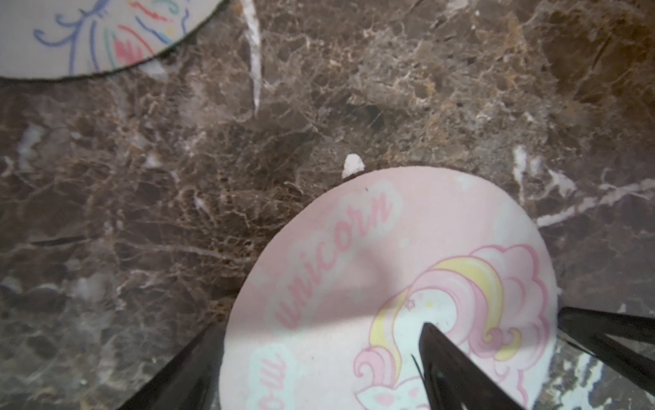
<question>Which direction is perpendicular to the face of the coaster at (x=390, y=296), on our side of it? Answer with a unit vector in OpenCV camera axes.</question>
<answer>[0.20, 0.16, -0.97]</answer>
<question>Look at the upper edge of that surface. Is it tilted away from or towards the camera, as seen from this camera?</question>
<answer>Towards</answer>
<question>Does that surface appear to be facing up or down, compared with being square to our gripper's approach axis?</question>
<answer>Up</answer>
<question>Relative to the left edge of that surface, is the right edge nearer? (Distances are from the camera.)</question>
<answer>No</answer>
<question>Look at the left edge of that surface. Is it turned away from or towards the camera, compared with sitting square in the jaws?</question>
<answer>Towards</answer>
